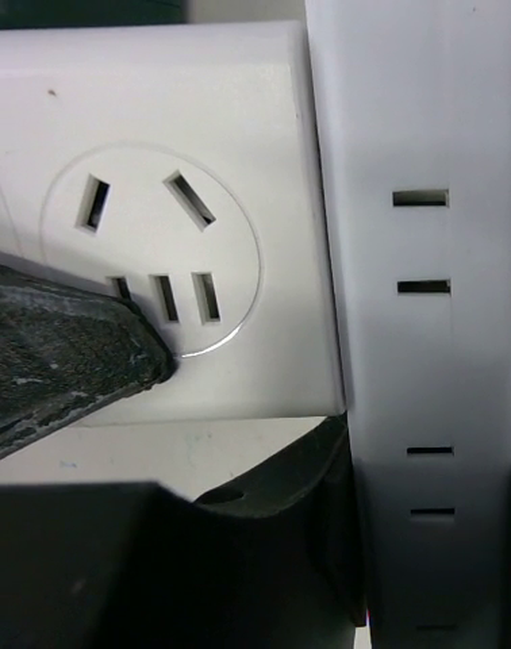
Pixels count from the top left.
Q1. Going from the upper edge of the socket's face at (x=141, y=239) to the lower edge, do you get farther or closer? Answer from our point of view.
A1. Farther

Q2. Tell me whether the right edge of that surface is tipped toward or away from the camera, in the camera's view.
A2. Toward

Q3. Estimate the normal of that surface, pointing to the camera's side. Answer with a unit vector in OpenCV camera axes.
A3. x=-0.27, y=0.31, z=-0.91

